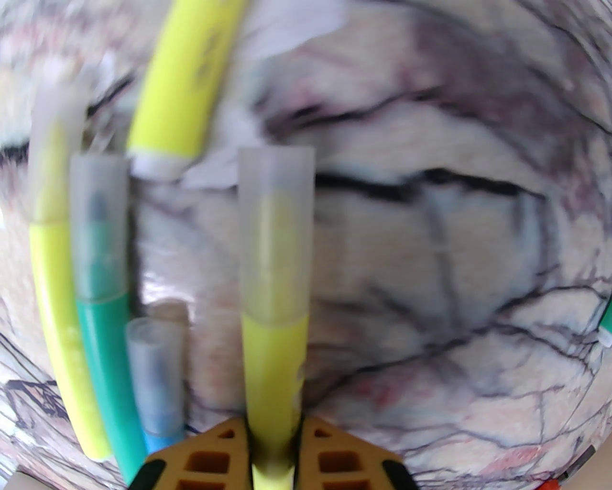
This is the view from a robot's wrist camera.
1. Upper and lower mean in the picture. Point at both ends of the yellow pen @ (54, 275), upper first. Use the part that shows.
(62, 85) and (102, 459)
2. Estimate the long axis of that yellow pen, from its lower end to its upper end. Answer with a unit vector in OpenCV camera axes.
x=0.10, y=-0.98, z=-0.19
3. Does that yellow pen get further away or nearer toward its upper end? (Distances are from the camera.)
Nearer.
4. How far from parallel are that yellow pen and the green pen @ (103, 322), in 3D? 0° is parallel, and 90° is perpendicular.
1 deg.
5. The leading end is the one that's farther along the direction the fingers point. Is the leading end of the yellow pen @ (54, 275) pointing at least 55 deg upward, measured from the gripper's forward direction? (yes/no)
Yes.
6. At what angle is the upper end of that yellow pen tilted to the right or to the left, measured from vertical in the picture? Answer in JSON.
{"direction": "left", "degrees": 6}
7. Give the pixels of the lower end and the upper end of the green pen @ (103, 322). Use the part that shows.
(139, 483) and (102, 153)
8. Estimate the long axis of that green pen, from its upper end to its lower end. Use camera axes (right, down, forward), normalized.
x=-0.12, y=0.98, z=0.18
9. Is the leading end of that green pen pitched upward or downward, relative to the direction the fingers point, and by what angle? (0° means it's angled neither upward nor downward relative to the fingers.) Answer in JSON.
{"direction": "up", "degrees": 75}
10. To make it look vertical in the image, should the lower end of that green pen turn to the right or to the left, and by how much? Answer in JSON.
{"turn": "left", "degrees": 6}
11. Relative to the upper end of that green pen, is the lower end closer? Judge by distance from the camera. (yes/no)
No.
